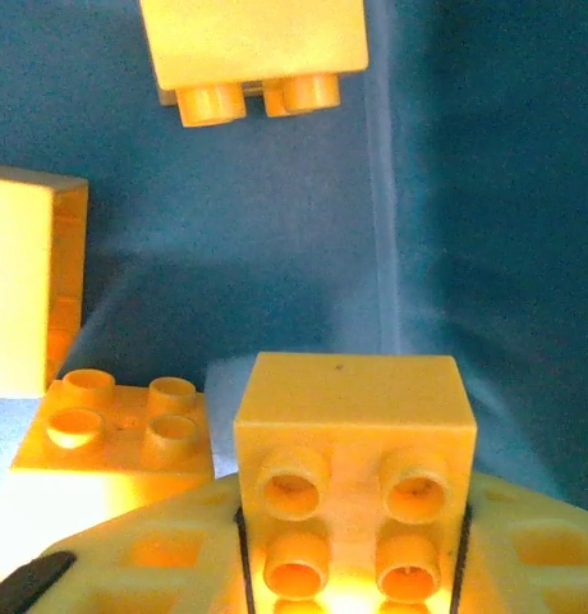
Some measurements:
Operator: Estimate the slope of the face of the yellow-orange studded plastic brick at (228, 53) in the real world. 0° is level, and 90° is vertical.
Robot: 3°
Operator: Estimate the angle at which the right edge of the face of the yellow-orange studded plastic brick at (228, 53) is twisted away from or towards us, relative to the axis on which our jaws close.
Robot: away by 17°
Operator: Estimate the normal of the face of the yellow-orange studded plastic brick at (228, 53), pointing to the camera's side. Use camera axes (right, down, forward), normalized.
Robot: x=0.20, y=0.34, z=-0.92
